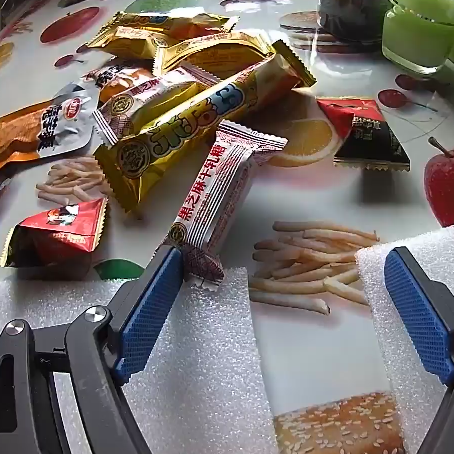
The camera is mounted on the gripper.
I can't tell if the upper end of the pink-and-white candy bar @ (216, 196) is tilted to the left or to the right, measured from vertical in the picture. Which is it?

Right

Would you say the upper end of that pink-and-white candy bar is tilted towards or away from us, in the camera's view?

Away

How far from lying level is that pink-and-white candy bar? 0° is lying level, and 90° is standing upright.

13 degrees

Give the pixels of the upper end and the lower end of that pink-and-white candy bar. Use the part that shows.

(251, 122) and (183, 271)

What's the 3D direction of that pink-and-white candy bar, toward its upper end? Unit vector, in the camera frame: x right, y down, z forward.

x=0.40, y=-0.91, z=0.15

